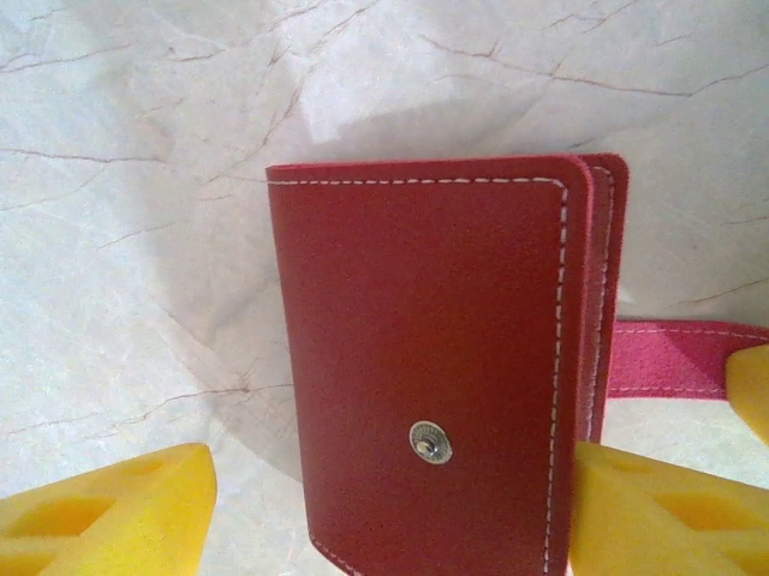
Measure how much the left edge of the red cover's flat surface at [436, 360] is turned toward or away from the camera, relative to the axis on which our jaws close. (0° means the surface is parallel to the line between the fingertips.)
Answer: Away from the camera by 36°
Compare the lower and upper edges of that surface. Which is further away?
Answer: The lower edge
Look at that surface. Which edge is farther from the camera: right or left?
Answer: The left edge
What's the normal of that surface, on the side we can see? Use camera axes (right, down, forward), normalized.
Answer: (-0.57, 0.25, -0.78)
